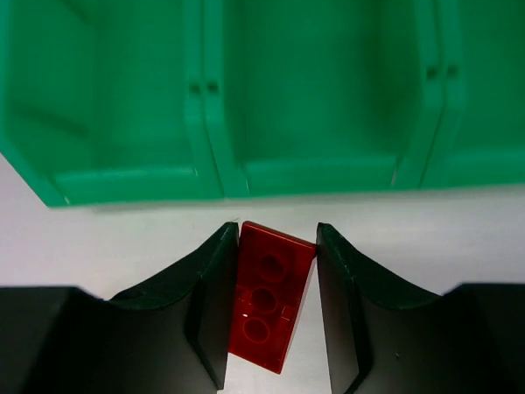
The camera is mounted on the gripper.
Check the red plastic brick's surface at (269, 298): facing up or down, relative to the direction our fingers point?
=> Up.
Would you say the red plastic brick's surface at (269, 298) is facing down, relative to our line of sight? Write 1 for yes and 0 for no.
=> 1
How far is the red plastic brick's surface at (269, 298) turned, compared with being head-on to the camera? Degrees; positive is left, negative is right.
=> 15
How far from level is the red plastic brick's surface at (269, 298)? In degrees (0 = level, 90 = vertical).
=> 16 deg.
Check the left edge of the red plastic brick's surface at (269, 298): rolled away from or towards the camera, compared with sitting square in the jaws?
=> Away.
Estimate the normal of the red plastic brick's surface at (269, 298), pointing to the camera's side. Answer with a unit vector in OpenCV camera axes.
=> (-0.25, 0.19, -0.95)
